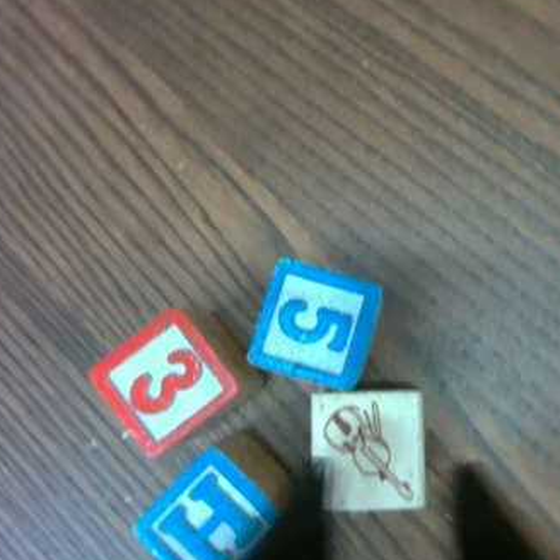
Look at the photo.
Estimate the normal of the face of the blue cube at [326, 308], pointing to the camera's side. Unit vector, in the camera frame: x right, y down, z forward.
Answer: x=-0.21, y=-0.12, z=-0.97
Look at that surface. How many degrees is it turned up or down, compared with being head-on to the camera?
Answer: 4° up.
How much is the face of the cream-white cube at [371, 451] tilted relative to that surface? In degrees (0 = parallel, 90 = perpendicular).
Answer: 3°.
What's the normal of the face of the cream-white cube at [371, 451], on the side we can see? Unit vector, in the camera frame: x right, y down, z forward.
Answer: x=-0.20, y=-0.16, z=-0.97
